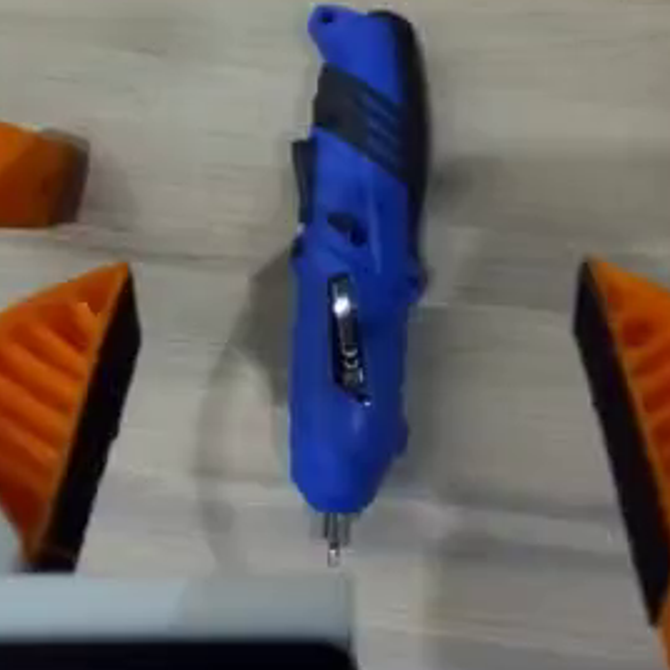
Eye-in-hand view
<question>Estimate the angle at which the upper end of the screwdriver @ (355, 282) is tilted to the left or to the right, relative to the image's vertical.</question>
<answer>4 degrees right</answer>
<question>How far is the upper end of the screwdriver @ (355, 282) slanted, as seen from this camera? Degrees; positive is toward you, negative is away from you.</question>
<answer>0</answer>
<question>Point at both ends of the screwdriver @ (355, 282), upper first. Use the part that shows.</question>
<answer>(375, 8) and (335, 564)</answer>
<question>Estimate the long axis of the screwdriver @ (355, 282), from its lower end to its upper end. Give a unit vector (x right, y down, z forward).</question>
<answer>x=0.07, y=-1.00, z=-0.06</answer>
